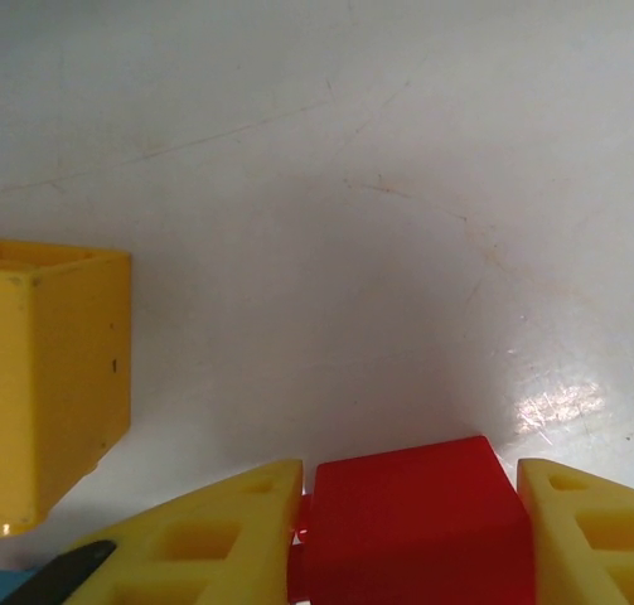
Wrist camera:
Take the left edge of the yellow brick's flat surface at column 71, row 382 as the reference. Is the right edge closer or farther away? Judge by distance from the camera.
Farther away.

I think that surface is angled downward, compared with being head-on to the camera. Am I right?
Yep.

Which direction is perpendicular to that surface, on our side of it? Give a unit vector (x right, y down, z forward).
(0.99, 0.09, -0.07)

